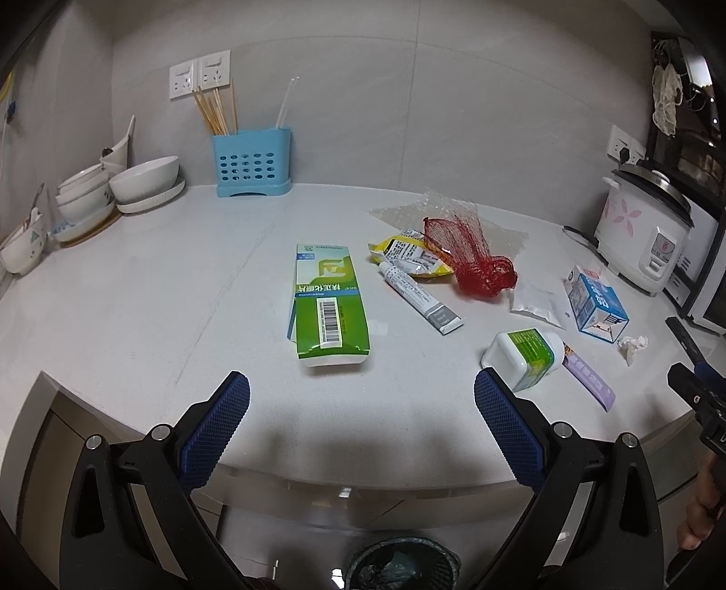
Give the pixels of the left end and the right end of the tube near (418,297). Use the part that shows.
(379,264) and (456,331)

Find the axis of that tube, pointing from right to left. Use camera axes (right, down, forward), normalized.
(-0.62, -0.60, 0.51)

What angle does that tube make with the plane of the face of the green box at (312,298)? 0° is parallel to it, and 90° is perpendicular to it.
2°.

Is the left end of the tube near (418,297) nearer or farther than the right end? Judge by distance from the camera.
Farther.

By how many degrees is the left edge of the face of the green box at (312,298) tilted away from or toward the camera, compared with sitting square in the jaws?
5° toward.

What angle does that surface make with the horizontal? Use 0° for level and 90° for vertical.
4°.

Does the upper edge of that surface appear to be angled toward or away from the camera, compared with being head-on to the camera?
Away.

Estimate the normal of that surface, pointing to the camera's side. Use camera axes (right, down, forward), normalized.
(0.10, -0.74, -0.66)

